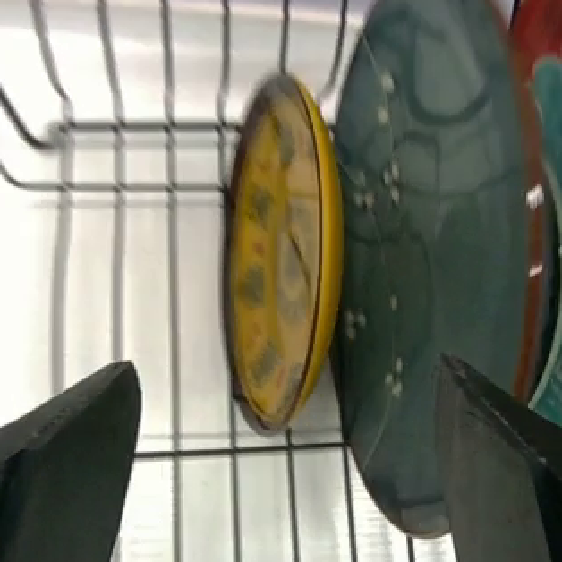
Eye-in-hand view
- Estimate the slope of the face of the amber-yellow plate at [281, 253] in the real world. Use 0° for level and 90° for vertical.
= 77°
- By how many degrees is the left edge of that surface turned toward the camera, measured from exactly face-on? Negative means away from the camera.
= -71
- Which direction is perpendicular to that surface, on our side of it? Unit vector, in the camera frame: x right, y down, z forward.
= x=-0.95, y=-0.03, z=-0.32
